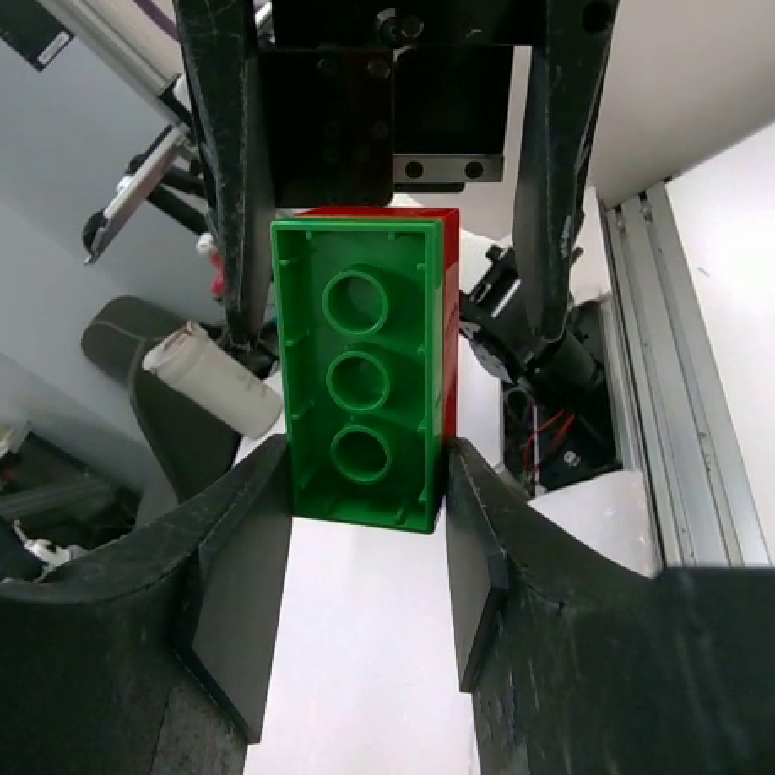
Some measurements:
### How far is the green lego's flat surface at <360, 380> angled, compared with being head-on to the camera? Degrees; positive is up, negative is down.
-18

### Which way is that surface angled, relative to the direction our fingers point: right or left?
Left.

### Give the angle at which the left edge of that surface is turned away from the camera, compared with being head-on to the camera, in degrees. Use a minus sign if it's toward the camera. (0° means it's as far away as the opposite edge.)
16

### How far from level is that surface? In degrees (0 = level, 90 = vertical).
65°.

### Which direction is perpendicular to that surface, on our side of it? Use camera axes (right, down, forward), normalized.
x=-0.23, y=0.31, z=-0.92

